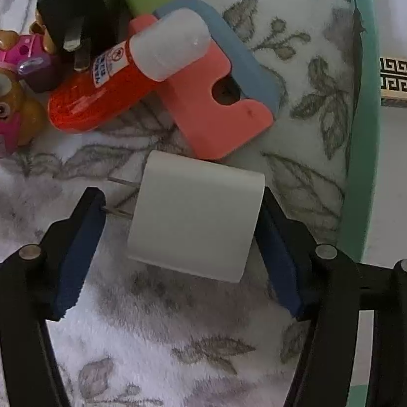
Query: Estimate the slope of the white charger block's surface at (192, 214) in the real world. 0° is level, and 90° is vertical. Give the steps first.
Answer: Normal (right, down, forward): (-0.05, 0.06, -1.00)
Up: (-0.03, 0.05, -1.00)
Result: 1 degree
